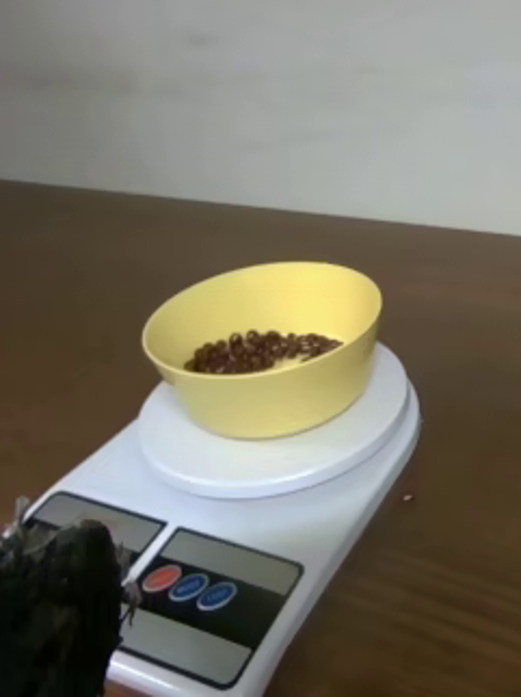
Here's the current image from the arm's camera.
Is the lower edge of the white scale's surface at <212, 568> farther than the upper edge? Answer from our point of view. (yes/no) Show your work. Normal (right, down, forward): [-0.22, -0.80, -0.56]
Result: no
